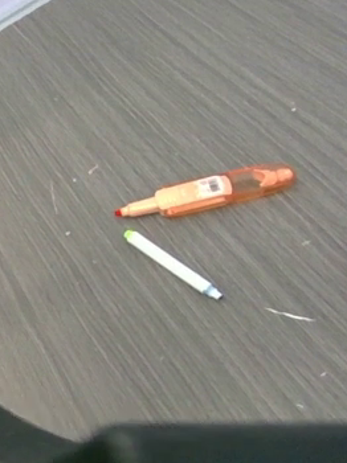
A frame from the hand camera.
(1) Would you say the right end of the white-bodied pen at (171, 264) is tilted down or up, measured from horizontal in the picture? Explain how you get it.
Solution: Ends: right (220, 297); left (124, 232)
Result: down
